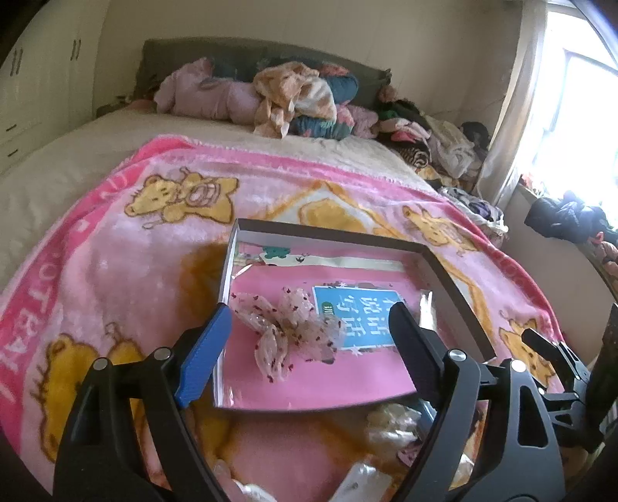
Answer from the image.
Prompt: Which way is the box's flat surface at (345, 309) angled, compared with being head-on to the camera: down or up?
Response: Up.

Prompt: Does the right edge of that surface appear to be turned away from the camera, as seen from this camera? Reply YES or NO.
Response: YES

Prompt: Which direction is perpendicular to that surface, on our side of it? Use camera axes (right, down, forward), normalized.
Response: (0.24, -0.76, -0.60)

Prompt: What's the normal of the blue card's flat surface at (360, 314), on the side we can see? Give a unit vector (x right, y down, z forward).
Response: (0.25, -0.75, -0.61)

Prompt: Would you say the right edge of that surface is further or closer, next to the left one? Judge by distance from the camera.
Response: Further.

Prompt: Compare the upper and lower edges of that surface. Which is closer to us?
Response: The lower edge.

